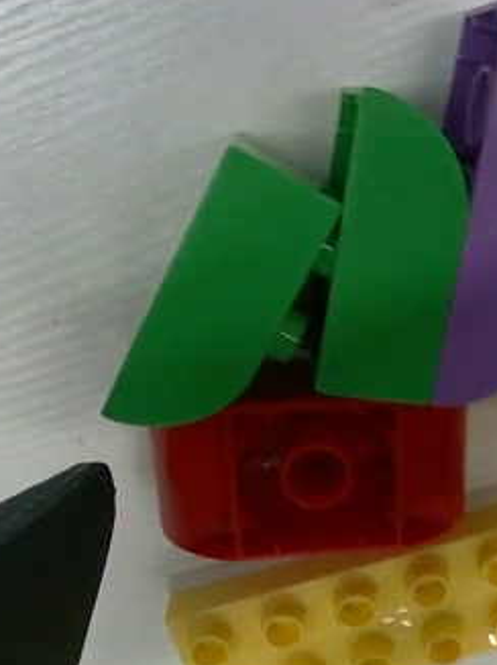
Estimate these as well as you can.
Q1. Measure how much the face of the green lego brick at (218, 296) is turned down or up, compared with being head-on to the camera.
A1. 14 deg down

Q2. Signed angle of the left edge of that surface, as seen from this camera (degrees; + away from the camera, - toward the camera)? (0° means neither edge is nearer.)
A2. 4

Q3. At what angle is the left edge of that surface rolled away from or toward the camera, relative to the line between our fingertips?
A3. 5 deg toward

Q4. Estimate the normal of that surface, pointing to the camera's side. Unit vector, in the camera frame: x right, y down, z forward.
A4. [-0.04, 0.28, -0.96]

